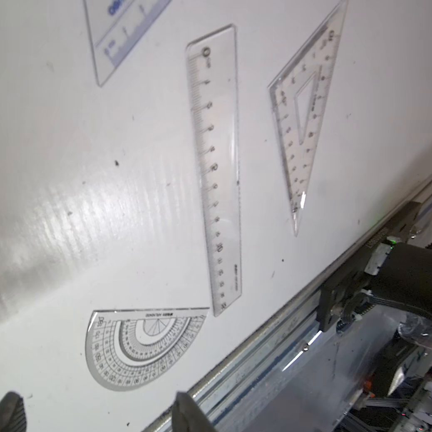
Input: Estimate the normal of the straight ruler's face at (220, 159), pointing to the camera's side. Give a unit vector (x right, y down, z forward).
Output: x=0.77, y=0.28, z=-0.57
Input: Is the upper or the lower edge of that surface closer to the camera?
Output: The upper edge
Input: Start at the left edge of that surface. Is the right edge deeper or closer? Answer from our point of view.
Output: Deeper
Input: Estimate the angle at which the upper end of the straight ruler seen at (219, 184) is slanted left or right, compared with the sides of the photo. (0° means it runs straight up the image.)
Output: Left by 4°
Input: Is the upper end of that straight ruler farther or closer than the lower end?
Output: Closer
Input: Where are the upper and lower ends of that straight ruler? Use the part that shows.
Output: (209, 32) and (228, 316)
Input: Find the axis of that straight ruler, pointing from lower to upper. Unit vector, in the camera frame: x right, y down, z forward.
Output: x=-0.08, y=-0.84, z=-0.53
